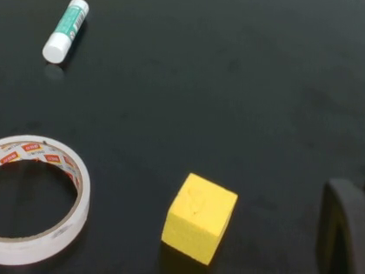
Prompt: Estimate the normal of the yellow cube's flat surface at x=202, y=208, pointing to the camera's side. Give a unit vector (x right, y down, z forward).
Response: x=0.19, y=-0.66, z=-0.73

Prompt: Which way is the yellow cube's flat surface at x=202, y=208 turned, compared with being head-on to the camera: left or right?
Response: right

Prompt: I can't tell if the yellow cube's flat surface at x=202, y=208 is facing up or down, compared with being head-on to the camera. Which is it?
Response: up

